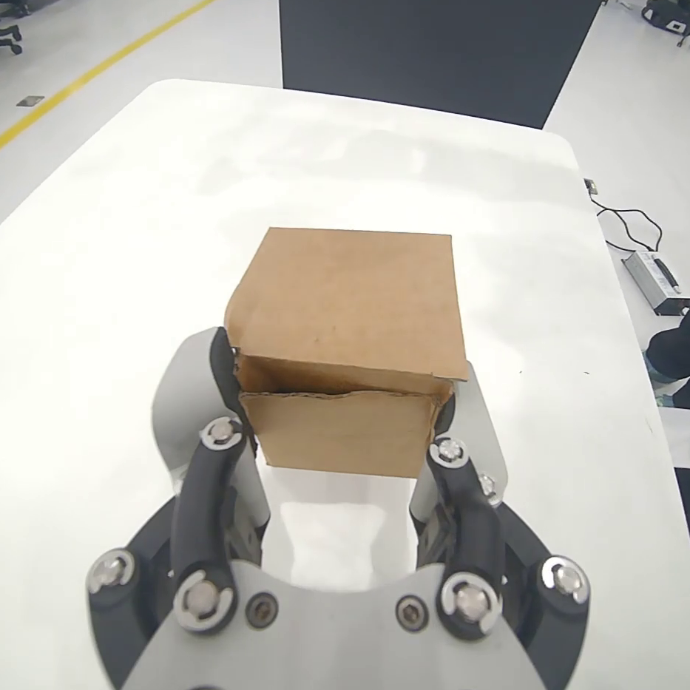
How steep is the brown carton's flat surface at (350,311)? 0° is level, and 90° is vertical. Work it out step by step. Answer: Normal (right, down, forward): (-0.02, -0.67, -0.74)
Up: (0.06, -0.56, -0.82)
Result: 9°
